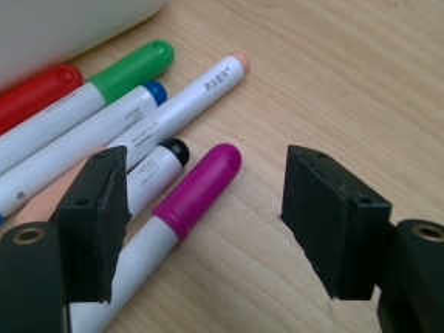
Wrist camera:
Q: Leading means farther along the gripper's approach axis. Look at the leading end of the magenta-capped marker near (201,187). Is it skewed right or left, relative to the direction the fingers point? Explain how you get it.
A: Ends: upper (235,147); lower (167,227)
Axis, lower to upper (right, down, forward): x=0.57, y=-0.68, z=0.46
Fingers: x=-0.13, y=-0.36, z=0.92
Result: right
